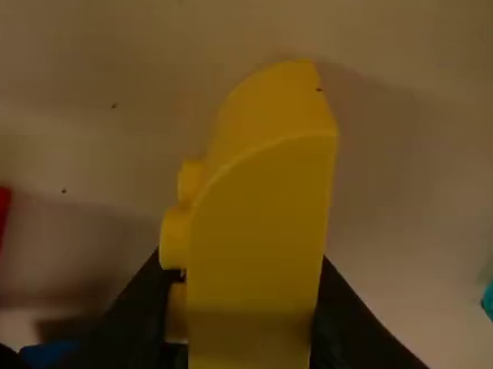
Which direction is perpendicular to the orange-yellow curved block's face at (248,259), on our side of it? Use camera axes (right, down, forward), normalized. (0.04, 0.52, -0.85)
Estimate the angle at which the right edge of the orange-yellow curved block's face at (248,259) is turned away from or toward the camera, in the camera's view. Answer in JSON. {"direction": "away", "degrees": 3}
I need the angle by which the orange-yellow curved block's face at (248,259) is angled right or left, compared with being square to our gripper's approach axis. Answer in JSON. {"direction": "right", "degrees": 1}
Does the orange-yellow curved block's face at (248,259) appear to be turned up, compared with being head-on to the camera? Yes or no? No
